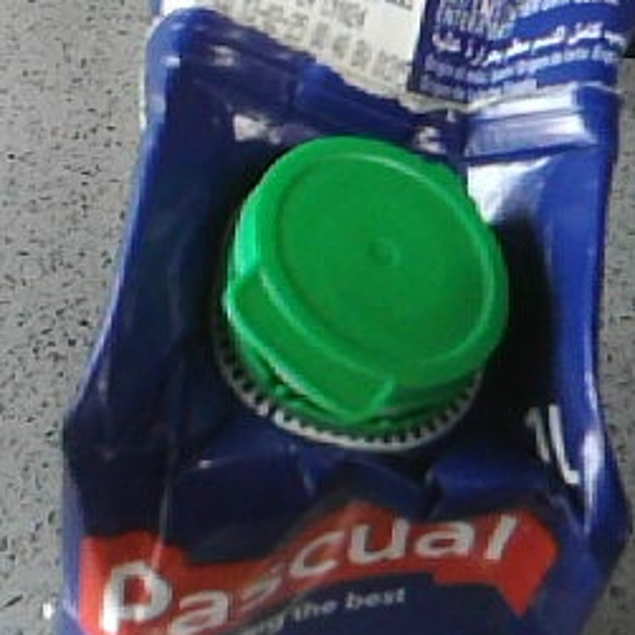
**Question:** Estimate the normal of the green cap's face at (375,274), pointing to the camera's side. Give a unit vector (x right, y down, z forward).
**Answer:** [0.36, -0.44, -0.82]

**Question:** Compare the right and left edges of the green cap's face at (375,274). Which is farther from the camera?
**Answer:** The right edge.

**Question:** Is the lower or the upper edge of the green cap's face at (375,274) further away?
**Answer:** The upper edge.

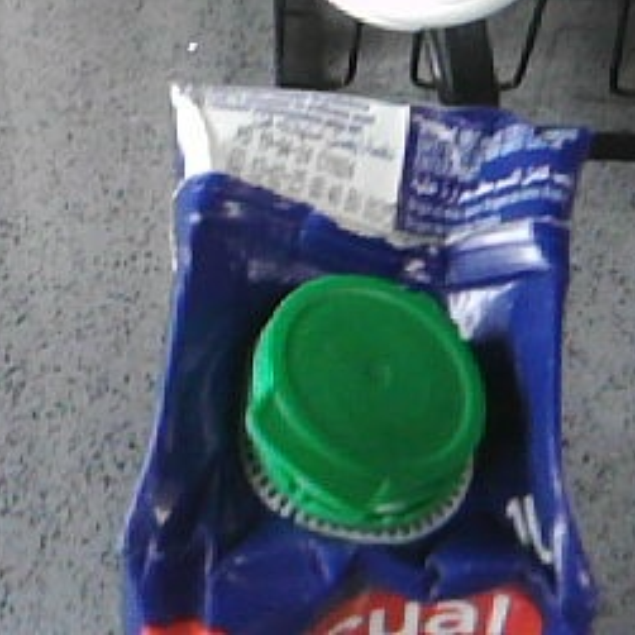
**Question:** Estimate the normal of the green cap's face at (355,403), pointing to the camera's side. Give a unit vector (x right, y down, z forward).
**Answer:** [0.30, -0.54, -0.79]

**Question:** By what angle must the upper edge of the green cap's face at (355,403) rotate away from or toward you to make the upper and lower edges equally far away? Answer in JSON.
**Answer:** {"turn": "toward", "degrees": 31}

